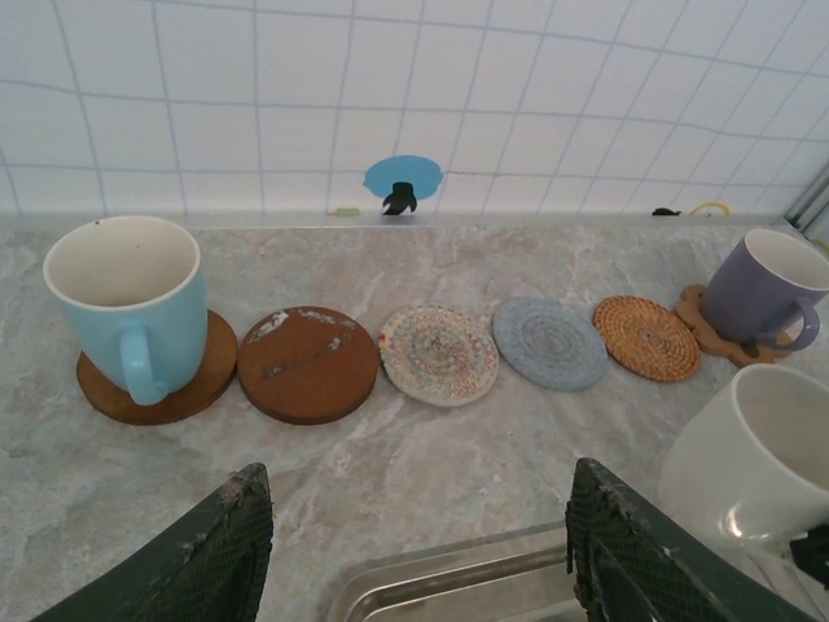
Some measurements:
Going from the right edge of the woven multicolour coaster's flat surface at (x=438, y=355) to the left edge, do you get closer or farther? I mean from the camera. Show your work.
Normal (right, down, forward): [0.19, -0.68, -0.71]
Result: Closer
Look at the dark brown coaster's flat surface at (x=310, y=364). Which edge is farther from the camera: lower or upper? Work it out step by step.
Normal (right, down, forward): [0.18, -0.68, -0.71]
Result: Upper
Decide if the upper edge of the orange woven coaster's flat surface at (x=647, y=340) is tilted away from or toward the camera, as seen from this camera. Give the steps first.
Normal (right, down, forward): [0.17, -0.68, -0.72]
Result: Away
